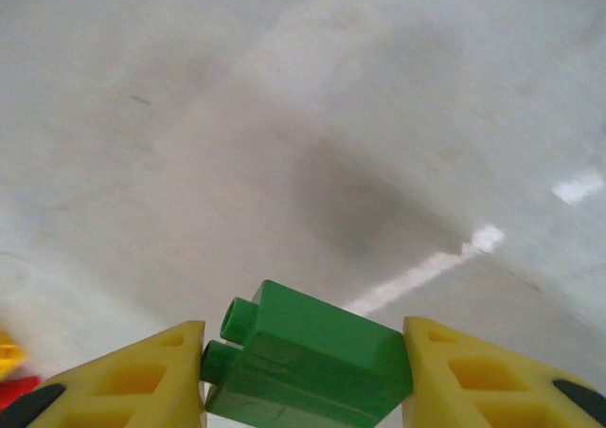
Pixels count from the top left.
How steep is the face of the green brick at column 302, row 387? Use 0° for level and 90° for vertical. 17°.
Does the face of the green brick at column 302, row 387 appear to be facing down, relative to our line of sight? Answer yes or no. Yes.
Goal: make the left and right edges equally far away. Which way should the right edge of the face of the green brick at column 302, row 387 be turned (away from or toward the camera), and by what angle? 0°.
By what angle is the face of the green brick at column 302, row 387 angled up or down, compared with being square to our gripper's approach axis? 2° down.
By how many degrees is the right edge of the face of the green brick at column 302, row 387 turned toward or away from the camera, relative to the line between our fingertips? 0°.
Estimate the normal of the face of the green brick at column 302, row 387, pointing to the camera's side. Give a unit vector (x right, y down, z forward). (0.00, 0.50, -0.87)
